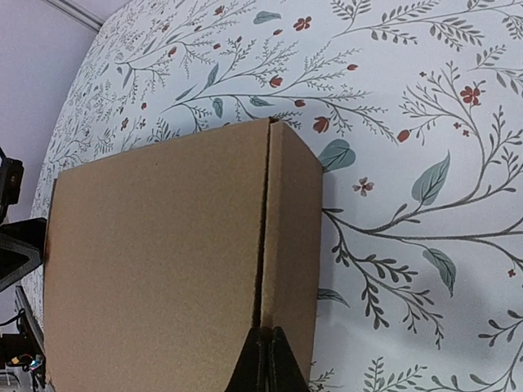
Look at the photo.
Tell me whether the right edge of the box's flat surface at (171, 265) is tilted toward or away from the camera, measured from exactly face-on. Toward.
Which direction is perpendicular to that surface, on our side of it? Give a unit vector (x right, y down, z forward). [-0.46, -0.24, -0.85]
